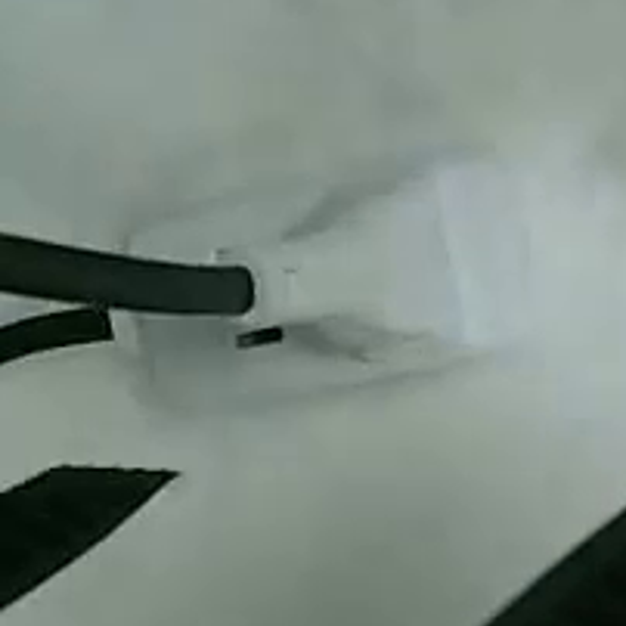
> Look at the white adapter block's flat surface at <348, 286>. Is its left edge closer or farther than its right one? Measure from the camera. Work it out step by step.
Normal (right, down, forward): [-0.48, 0.11, -0.87]
Result: Farther.
